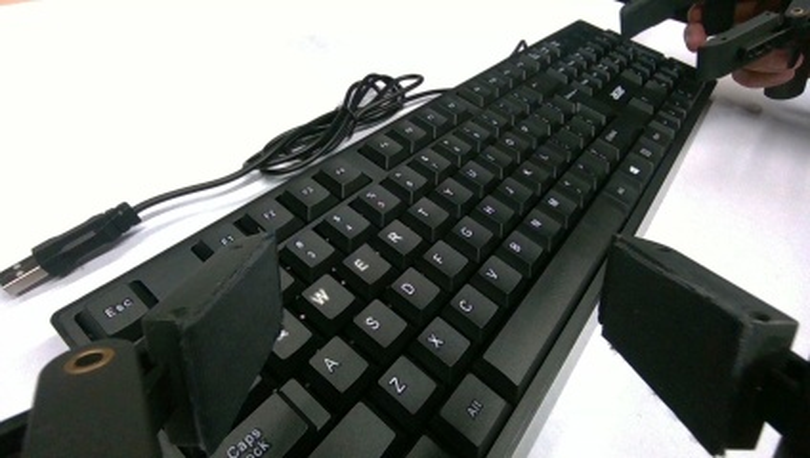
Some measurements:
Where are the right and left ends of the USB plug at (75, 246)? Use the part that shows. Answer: (134, 210) and (4, 289)
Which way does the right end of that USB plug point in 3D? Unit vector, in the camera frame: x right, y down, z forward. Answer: (0.62, -0.60, 0.50)
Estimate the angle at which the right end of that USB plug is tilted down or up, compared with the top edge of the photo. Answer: 31° up
